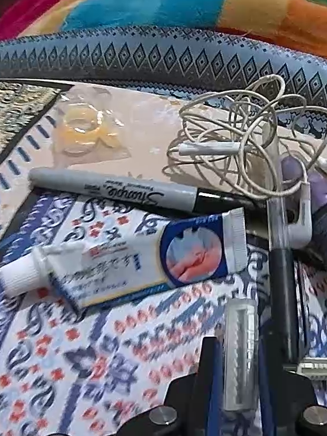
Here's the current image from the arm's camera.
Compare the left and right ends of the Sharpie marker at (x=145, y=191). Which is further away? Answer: left
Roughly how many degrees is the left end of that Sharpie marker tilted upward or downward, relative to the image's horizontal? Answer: 8° up
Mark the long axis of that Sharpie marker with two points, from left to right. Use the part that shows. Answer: (x=28, y=176) and (x=262, y=211)
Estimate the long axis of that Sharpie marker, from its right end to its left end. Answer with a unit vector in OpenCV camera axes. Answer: x=-0.98, y=-0.16, z=0.10
